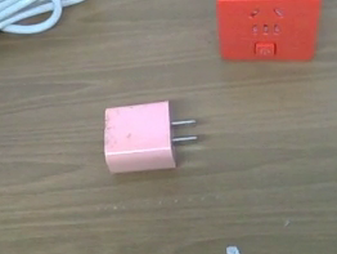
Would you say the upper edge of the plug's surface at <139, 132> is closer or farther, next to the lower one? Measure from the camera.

Farther

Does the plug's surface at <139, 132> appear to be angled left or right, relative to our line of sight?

Left

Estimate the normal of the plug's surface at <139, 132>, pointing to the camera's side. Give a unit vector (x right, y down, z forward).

(-0.13, -0.52, -0.85)

